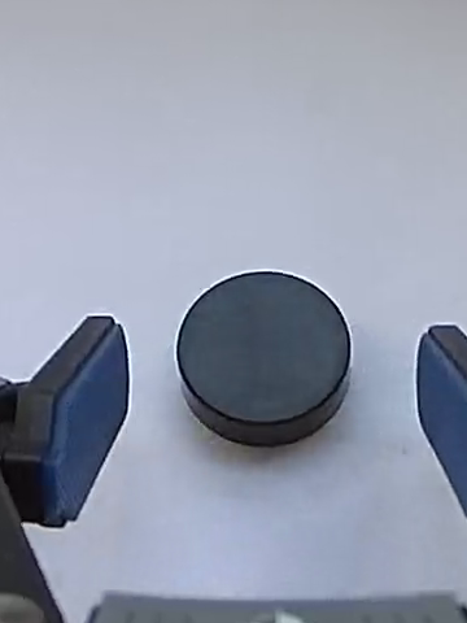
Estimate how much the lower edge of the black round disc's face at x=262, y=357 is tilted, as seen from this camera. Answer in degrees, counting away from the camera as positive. -22
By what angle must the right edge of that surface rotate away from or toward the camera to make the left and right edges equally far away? turn it 3 degrees away from the camera
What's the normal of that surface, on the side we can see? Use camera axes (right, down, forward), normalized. [-0.07, -0.42, -0.90]
